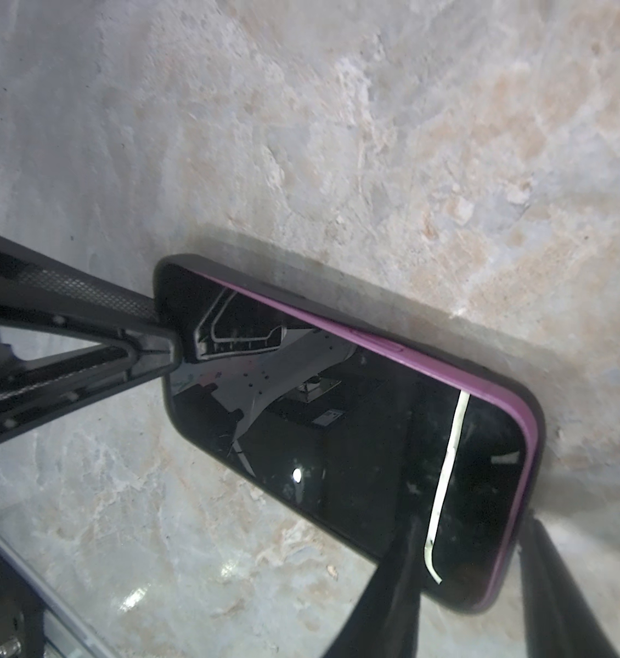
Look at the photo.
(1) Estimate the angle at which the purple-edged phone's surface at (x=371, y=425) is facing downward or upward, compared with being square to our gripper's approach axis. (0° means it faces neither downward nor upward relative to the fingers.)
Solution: 14° up.
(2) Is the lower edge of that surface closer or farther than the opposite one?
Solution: Farther.
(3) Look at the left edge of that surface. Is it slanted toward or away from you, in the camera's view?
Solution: Away.
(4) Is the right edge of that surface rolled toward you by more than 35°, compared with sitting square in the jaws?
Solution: No.
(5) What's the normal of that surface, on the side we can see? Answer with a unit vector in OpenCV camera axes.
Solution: x=-0.70, y=0.20, z=-0.69
